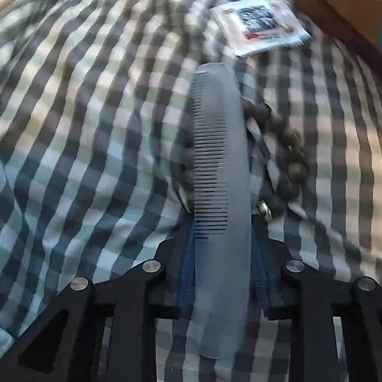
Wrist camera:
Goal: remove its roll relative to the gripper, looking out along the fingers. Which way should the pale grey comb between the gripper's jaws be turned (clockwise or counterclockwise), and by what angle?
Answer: Turn it 1 degree CW
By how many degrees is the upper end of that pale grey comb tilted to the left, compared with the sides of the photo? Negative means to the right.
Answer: 1
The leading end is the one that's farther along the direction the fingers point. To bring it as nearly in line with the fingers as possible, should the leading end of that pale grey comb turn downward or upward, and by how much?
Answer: Turn it 60 degrees down
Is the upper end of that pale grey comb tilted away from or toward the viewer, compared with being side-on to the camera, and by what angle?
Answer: 3 degrees away
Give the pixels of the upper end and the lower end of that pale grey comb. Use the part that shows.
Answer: column 219, row 63 and column 224, row 357
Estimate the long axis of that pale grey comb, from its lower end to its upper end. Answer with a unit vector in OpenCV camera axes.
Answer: (0.01, -0.99, 0.13)
